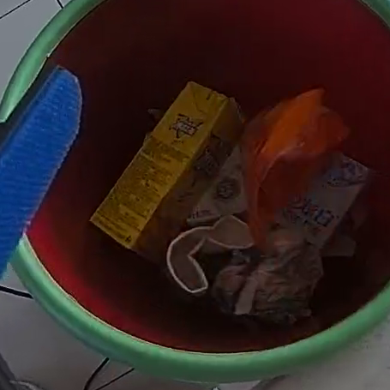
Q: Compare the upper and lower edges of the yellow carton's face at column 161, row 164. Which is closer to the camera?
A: lower
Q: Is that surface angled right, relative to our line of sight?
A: nope
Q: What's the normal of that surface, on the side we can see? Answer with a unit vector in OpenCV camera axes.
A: (-0.23, -0.30, -0.92)
